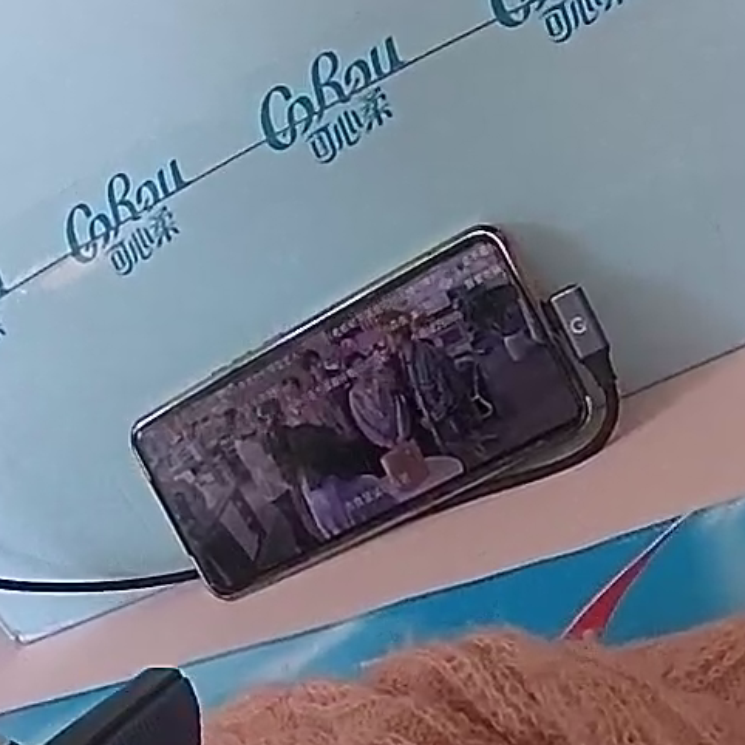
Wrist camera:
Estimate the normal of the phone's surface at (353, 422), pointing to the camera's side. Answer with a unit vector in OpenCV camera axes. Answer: (-0.32, 0.16, -0.93)
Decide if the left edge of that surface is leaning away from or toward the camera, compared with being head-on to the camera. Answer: Away
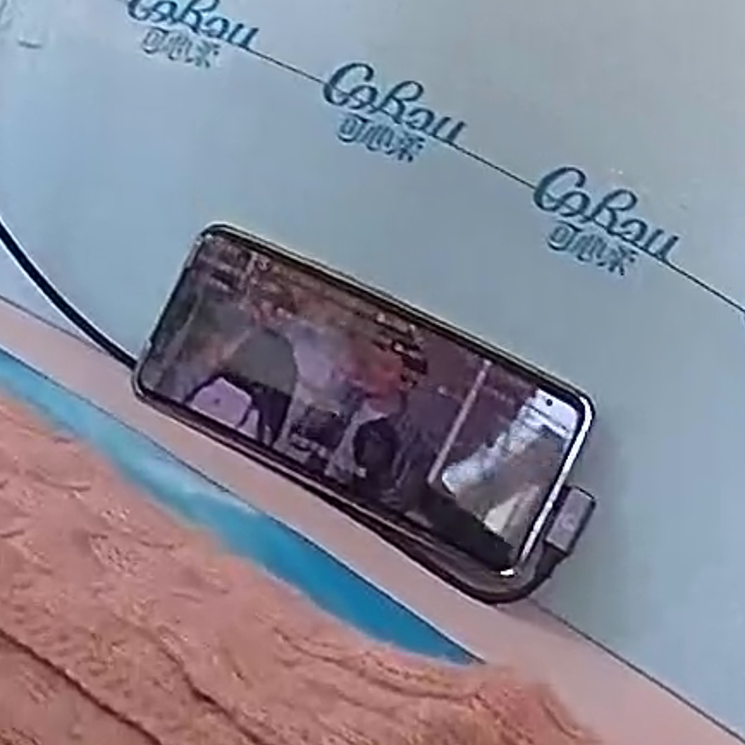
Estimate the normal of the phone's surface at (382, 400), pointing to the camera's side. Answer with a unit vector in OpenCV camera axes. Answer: (-0.11, -0.16, -0.98)
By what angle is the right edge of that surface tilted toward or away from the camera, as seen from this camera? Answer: Toward by 6 degrees
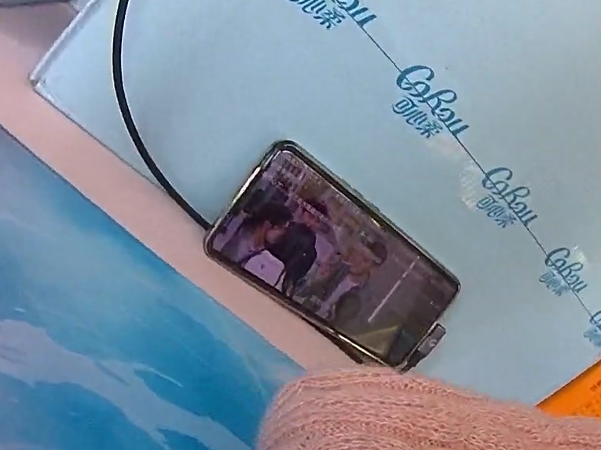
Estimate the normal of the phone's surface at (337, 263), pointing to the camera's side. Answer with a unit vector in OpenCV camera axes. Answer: (0.32, 0.28, -0.91)
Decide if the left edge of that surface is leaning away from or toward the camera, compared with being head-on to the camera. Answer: Toward
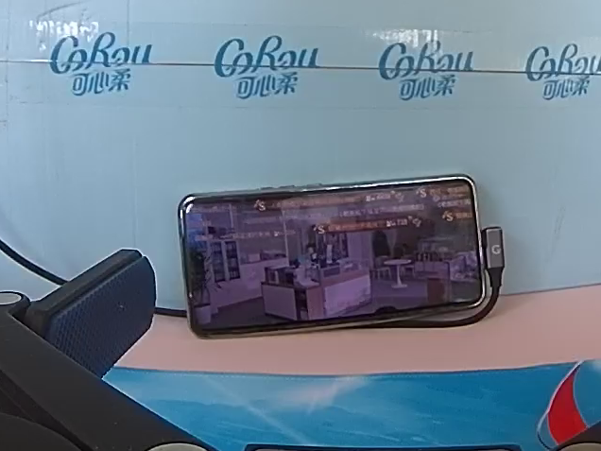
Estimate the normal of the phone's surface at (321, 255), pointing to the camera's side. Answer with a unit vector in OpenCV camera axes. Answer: (0.13, 0.01, -0.99)
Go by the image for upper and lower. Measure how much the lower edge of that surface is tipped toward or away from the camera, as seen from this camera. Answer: Away by 3 degrees
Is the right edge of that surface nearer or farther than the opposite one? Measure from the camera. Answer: Farther
